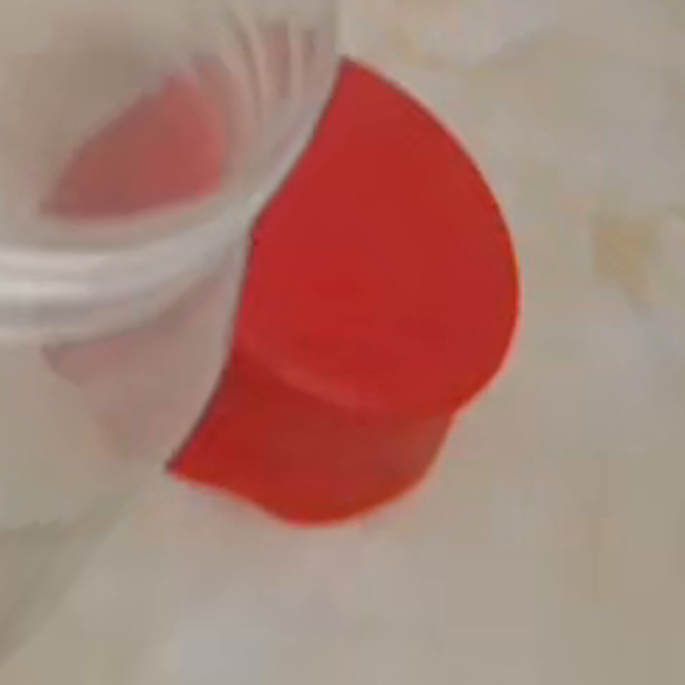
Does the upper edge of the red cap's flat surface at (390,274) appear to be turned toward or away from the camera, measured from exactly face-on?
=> Away
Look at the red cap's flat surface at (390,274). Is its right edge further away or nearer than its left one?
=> Further away
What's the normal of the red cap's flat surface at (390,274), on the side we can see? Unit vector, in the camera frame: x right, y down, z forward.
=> [0.49, -0.47, -0.74]
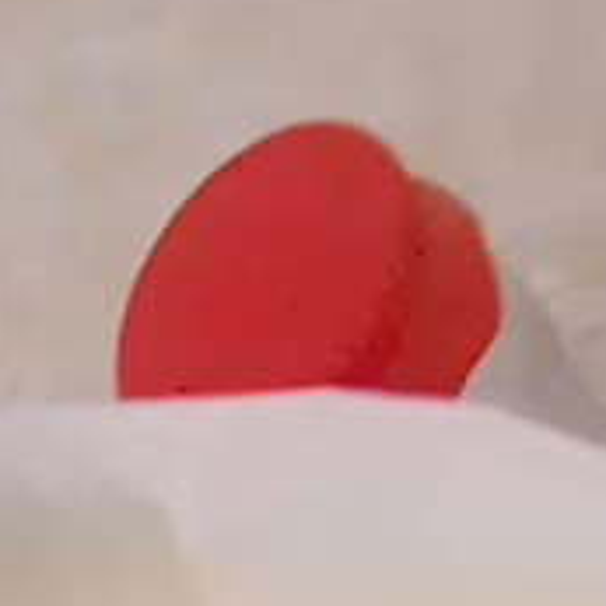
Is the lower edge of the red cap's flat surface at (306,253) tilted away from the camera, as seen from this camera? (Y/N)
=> N
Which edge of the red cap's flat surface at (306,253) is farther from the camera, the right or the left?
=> Left
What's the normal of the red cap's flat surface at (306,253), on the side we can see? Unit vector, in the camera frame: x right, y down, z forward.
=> [-0.56, -0.43, -0.71]
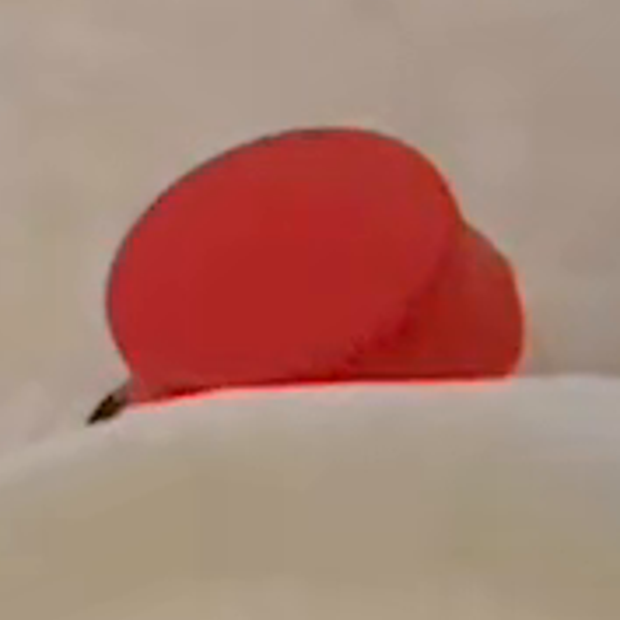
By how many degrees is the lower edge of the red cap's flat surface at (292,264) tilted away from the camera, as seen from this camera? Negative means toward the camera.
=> -35
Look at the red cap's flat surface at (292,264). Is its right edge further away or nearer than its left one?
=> Nearer
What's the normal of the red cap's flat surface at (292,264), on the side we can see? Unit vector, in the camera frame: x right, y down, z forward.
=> [-0.33, -0.53, -0.78]
